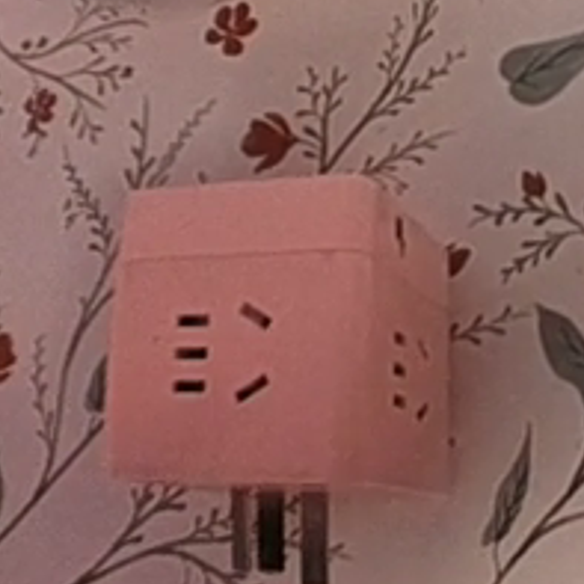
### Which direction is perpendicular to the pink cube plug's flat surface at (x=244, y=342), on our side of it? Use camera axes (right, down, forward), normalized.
(-0.43, -0.23, -0.87)

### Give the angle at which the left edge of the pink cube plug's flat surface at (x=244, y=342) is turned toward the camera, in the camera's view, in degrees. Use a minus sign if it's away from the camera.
-29

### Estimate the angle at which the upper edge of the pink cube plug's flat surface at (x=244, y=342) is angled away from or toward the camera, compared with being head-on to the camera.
12° away from the camera

